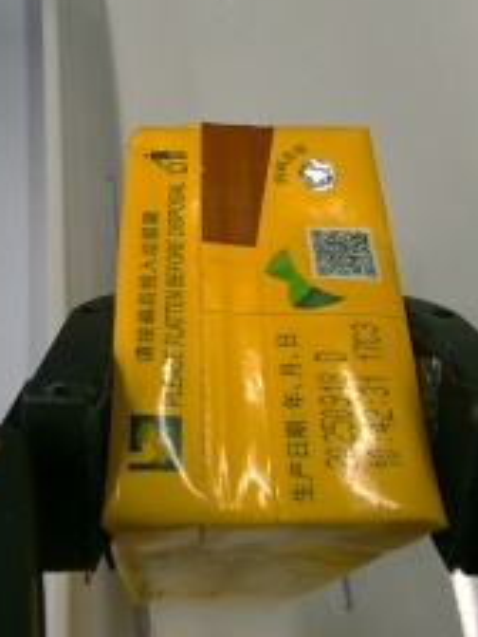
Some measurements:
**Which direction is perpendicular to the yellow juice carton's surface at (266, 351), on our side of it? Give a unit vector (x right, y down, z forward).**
[0.07, -0.44, -0.89]

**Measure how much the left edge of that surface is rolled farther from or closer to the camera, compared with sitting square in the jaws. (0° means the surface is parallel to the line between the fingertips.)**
0 deg

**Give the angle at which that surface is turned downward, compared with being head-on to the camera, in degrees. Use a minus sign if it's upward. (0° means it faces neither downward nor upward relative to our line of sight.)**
-24

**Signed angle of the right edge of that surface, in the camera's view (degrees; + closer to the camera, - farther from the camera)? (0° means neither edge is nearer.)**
-7

